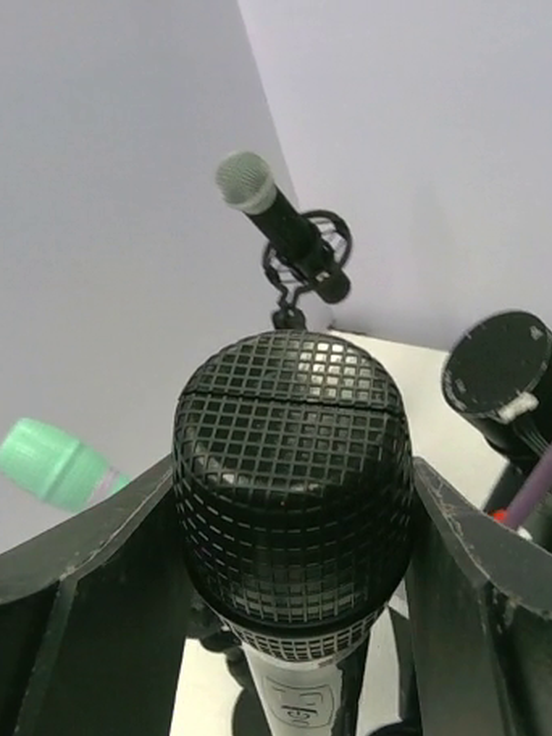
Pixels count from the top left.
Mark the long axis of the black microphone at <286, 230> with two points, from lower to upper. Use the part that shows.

<345, 296> and <223, 160>

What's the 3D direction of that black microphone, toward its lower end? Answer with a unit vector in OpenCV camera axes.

x=0.50, y=0.36, z=0.79

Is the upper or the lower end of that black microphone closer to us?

upper

